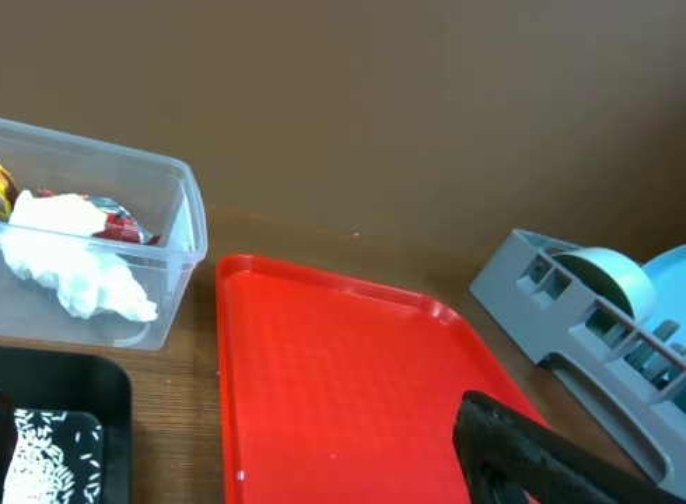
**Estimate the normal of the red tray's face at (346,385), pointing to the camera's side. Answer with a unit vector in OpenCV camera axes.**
(0.39, -0.84, -0.39)

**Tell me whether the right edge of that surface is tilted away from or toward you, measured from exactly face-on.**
away

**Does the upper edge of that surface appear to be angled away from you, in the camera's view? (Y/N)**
Y

